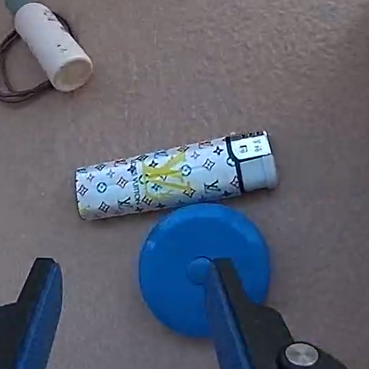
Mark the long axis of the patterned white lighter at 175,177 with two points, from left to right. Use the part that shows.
75,197 and 274,157
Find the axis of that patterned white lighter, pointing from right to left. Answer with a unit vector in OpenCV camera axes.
x=-0.96, y=0.19, z=0.21
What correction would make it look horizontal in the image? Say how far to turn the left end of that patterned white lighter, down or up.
Turn it 12° up
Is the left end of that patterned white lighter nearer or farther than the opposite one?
Farther
